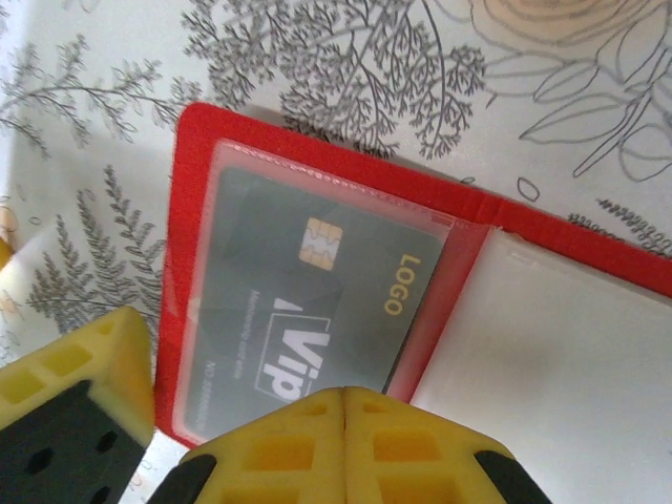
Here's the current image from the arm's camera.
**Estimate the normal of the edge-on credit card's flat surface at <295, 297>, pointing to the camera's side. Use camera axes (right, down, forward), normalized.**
(-0.34, 0.22, -0.92)

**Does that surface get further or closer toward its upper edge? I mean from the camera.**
closer

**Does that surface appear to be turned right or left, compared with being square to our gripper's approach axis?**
left

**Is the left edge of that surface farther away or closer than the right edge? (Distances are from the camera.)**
farther away

